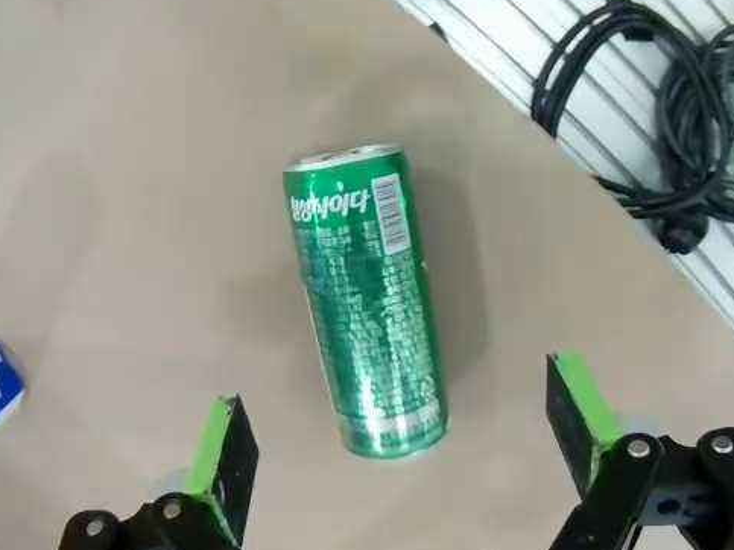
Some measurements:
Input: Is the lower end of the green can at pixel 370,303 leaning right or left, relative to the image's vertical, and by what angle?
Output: Right by 11 degrees
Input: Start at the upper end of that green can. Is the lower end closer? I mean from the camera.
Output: No
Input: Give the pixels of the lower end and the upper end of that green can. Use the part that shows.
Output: 401,456 and 340,151
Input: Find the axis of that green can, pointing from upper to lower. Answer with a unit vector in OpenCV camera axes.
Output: x=0.19, y=0.95, z=0.23
